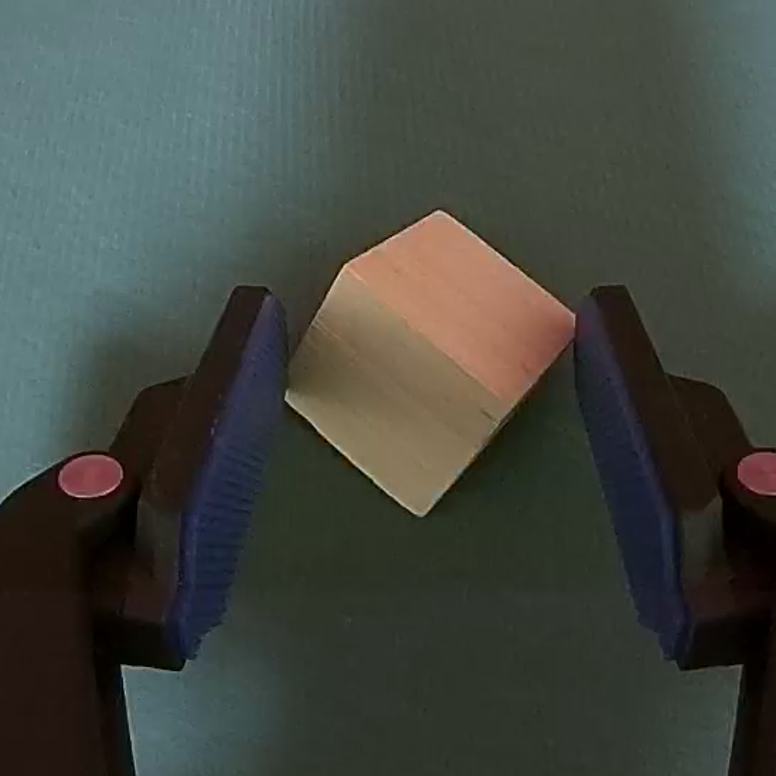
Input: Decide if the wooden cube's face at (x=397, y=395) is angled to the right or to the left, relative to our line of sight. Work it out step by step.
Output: Normal (right, down, forward): x=-0.49, y=0.40, z=-0.77
Result: Left
